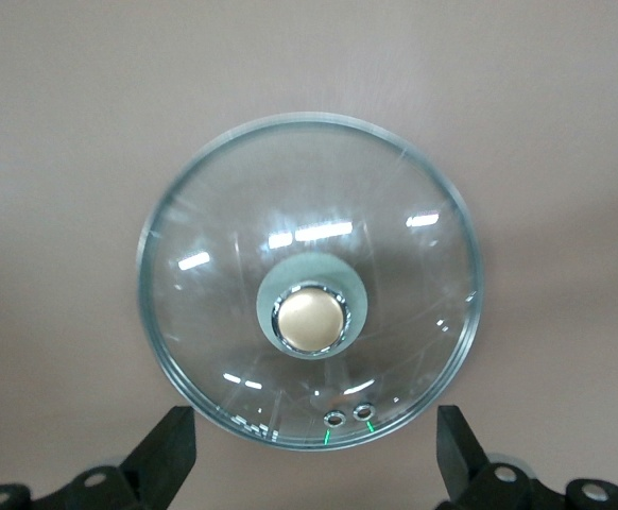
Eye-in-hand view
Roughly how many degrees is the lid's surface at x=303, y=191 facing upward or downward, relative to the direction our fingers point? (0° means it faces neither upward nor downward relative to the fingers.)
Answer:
4° downward
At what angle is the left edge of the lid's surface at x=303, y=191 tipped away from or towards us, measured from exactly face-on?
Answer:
3° away from us
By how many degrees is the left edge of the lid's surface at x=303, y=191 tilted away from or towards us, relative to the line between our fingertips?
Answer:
2° towards us
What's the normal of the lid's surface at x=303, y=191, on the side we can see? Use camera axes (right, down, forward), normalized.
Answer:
[-0.04, 0.14, -0.99]
